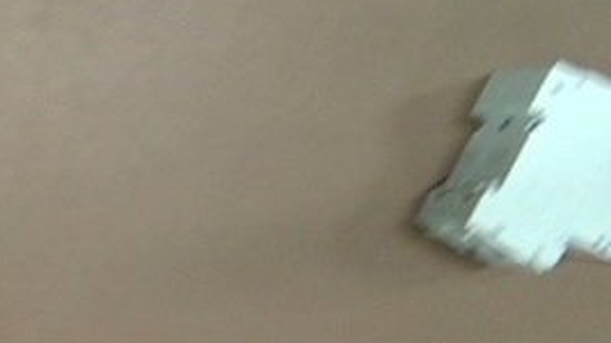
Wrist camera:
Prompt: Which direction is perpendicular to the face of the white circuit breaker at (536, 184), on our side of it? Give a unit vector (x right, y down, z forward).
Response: (0.46, 0.03, -0.89)

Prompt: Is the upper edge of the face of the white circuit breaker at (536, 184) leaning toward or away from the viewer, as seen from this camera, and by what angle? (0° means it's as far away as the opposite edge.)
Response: Toward by 4 degrees.

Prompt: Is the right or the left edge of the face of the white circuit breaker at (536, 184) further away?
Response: Right.

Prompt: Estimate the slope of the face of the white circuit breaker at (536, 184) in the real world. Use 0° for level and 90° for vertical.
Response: 1 degree.

